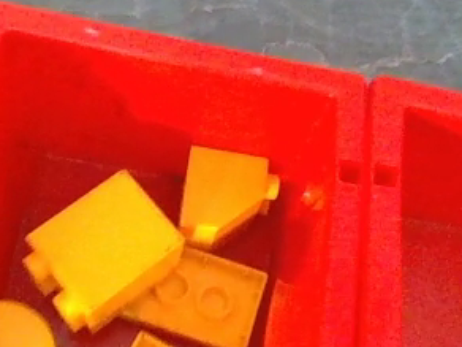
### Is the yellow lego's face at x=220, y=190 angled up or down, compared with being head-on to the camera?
up

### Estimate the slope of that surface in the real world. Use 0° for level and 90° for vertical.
5 degrees

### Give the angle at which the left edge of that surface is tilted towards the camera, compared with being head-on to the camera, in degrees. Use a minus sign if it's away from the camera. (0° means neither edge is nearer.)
5

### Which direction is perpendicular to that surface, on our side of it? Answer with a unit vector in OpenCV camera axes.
[0.10, -0.38, -0.92]

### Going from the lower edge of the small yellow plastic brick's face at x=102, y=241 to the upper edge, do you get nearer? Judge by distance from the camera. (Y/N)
N

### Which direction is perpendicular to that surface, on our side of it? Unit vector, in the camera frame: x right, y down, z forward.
[0.14, -0.40, -0.90]

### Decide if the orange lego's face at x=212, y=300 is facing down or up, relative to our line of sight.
up

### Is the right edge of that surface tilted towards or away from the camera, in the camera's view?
away

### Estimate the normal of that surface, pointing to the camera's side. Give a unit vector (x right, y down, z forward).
[0.18, -0.42, -0.89]

